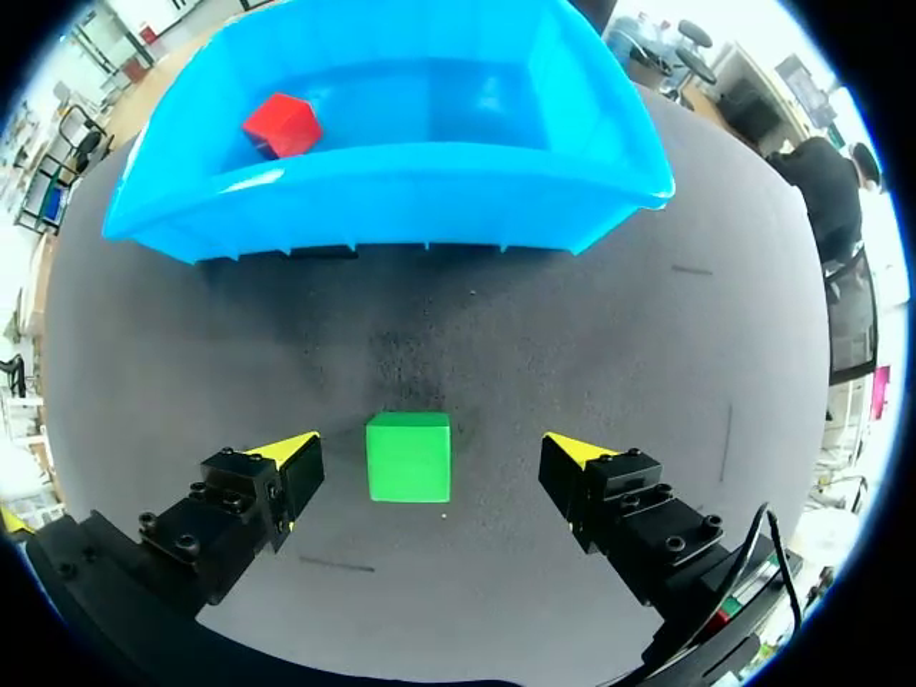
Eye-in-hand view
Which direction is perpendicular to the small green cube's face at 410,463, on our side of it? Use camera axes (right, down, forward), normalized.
(0.13, -0.09, -0.99)

